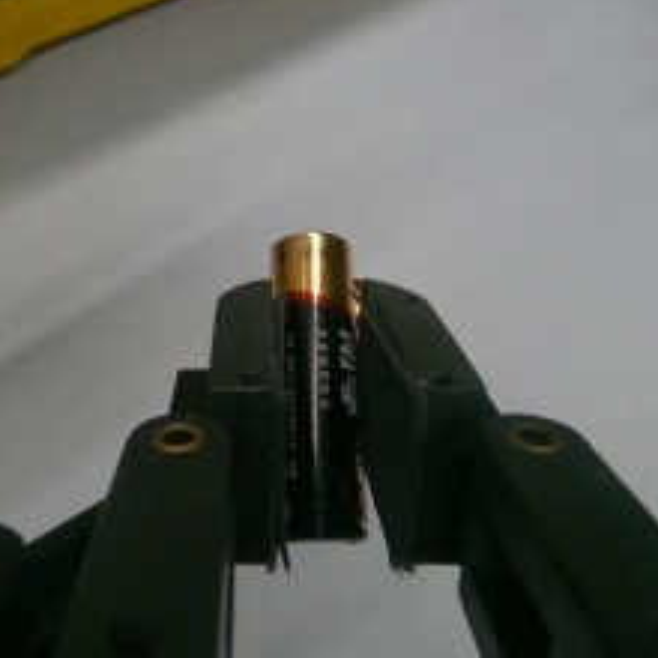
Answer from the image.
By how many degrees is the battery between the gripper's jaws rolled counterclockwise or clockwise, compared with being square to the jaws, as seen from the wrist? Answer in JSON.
{"direction": "counterclockwise", "degrees": 3}
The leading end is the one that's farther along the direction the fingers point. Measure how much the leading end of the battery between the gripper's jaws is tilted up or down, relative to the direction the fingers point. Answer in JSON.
{"direction": "up", "degrees": 57}
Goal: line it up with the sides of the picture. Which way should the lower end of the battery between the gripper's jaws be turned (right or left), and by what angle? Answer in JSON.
{"turn": "left", "degrees": 4}
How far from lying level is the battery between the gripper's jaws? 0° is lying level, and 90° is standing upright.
15 degrees
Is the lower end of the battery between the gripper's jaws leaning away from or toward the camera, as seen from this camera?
toward
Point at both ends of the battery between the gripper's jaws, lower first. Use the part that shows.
[329, 540] and [306, 234]
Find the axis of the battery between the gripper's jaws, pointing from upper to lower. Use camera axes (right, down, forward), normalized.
x=0.08, y=0.97, z=-0.22
